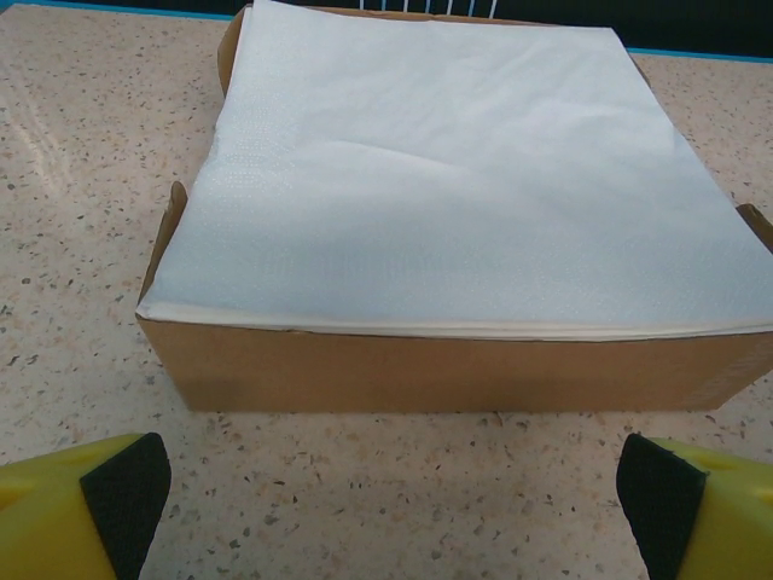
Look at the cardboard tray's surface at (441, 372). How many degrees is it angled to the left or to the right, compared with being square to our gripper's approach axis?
2° right

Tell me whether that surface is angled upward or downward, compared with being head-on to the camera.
Down

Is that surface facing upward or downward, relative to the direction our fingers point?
Down

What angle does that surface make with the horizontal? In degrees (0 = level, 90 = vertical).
89°

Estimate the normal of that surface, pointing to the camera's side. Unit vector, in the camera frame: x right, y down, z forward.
x=0.02, y=0.80, z=-0.60

